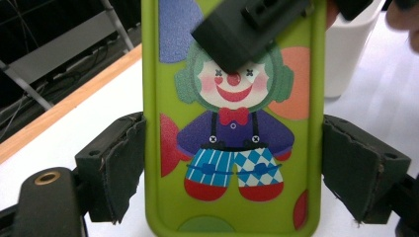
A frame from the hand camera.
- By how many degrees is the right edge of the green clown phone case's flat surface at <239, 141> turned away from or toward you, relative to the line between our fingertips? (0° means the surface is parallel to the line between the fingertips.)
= Toward me by 2°
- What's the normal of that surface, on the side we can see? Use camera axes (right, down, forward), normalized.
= [-0.04, -0.01, -1.00]
